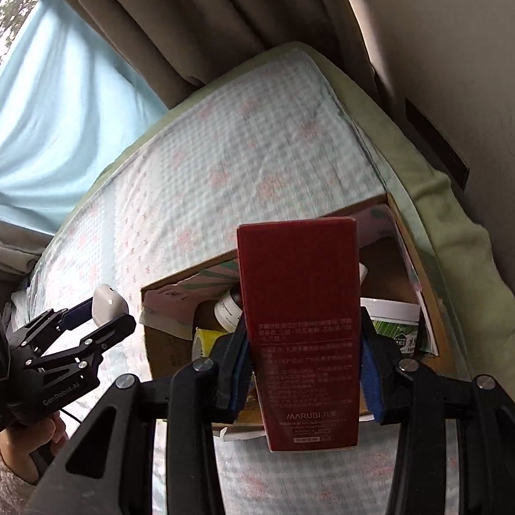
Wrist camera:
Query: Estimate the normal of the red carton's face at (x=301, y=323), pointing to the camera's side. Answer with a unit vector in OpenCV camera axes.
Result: (-0.15, 0.10, -0.98)
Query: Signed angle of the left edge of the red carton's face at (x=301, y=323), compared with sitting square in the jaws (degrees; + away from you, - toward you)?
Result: -1
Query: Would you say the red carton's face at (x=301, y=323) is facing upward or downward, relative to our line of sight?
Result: Downward.
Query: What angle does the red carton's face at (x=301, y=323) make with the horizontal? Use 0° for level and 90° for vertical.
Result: 28°.
